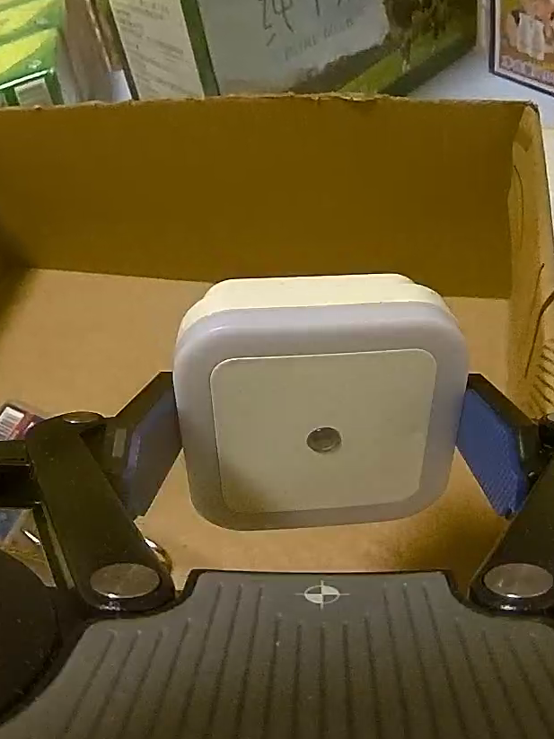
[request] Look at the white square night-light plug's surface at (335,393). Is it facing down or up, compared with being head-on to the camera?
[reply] down
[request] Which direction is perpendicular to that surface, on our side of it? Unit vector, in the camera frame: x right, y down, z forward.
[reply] x=0.05, y=0.52, z=-0.85
